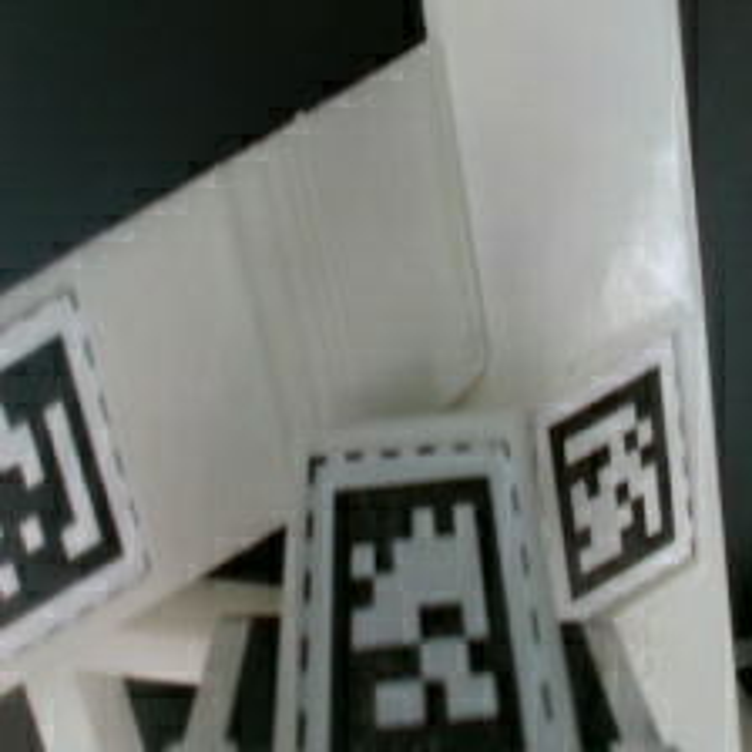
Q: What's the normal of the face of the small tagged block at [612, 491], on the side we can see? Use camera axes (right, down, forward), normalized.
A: [0.09, 0.26, -0.96]
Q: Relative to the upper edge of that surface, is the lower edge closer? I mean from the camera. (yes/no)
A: No
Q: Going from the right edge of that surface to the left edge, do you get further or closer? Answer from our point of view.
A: Closer
